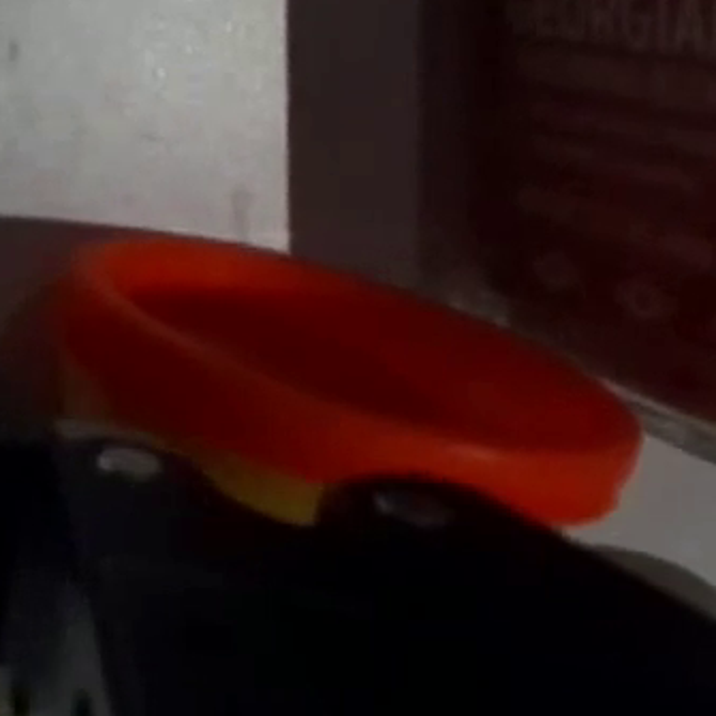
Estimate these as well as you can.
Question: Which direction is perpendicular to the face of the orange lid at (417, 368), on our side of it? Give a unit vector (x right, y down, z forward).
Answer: x=0.25, y=-0.86, z=-0.44

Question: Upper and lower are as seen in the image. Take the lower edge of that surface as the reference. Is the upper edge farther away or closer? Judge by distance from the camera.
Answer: farther away

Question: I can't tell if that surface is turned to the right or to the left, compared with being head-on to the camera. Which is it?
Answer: to the right

